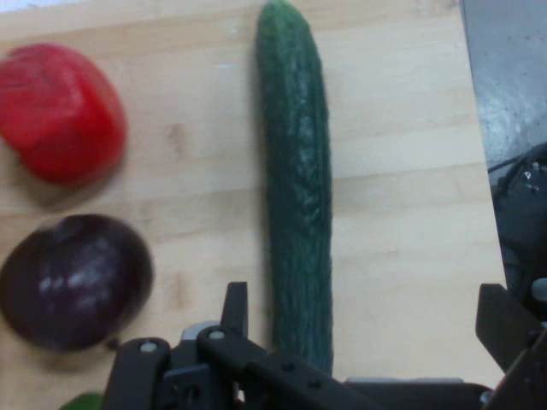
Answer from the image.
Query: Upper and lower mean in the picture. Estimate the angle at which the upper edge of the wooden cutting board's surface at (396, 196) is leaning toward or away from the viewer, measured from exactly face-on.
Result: Away by 7 deg.
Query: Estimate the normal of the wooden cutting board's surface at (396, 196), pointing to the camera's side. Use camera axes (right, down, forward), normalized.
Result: (-0.06, -0.11, -0.99)
